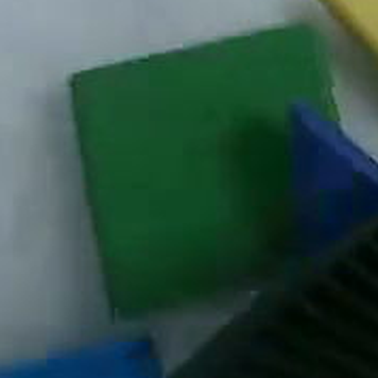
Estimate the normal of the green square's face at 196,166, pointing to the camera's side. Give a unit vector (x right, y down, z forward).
(-0.17, -0.12, -0.98)
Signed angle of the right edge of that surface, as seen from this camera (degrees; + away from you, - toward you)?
-9
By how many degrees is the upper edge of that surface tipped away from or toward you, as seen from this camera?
away by 8 degrees
